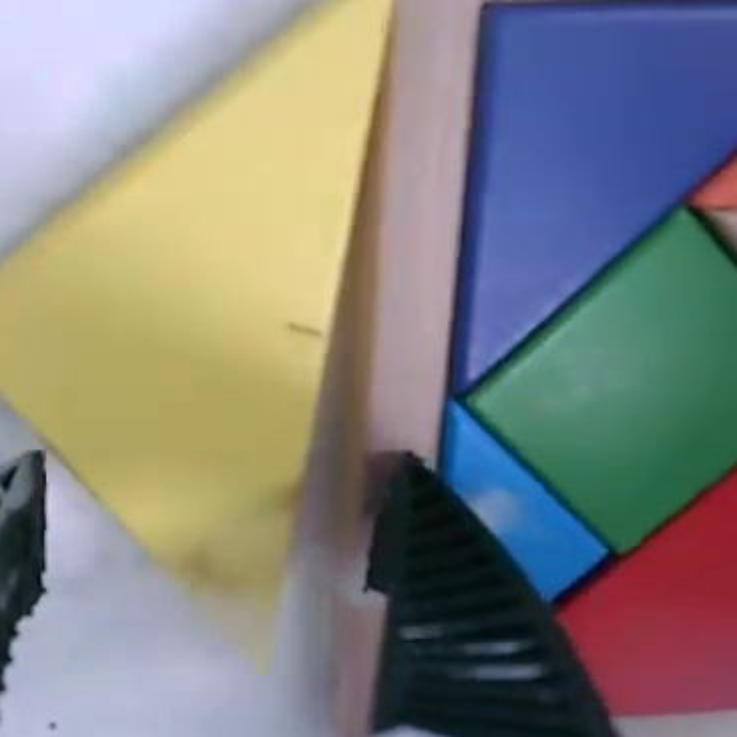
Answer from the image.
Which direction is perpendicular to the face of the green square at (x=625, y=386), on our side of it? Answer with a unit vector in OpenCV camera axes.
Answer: (0.30, 0.37, -0.88)
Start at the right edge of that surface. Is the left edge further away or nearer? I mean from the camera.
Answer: nearer
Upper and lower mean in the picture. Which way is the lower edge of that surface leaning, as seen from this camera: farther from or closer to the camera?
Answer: farther from the camera
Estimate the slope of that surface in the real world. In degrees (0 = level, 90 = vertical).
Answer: 2°
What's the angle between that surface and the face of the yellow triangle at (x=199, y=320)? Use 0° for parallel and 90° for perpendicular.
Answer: 1°
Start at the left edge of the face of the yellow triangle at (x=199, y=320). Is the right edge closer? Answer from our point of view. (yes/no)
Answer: no
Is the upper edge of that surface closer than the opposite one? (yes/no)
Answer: yes
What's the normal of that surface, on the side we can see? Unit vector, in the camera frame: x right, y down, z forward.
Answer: (0.31, 0.38, -0.87)
